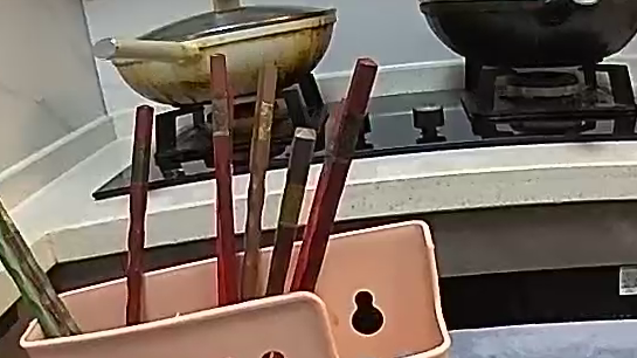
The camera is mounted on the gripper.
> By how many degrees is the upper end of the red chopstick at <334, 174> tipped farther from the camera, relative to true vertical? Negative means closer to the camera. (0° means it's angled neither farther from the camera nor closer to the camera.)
-6
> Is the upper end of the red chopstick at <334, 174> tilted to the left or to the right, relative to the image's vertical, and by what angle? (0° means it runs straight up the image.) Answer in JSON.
{"direction": "right", "degrees": 16}
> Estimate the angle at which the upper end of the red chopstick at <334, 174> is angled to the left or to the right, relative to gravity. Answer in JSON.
{"direction": "right", "degrees": 24}
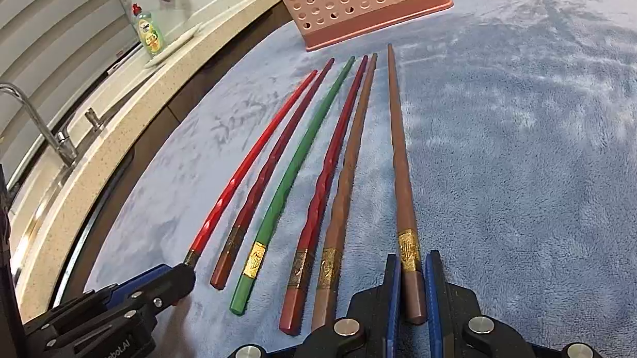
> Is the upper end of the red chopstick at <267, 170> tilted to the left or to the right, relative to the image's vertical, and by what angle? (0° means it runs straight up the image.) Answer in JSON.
{"direction": "right", "degrees": 27}
